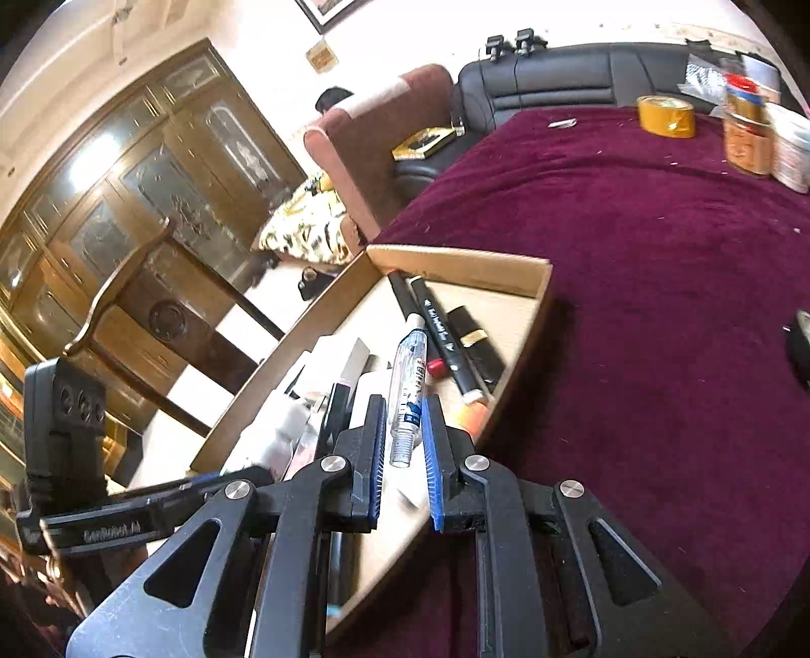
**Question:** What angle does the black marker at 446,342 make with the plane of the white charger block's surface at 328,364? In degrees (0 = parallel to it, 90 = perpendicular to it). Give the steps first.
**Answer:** Ends: upper 413,278; lower 478,407
Axis, lower to upper (right, down, forward): (-0.24, -0.63, 0.74)
Other normal: (-0.38, -0.63, -0.68)
Result: 1 degree

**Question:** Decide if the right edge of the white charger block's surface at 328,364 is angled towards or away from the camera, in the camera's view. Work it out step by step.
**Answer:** Normal (right, down, forward): (-0.38, -0.63, -0.68)
Result: towards

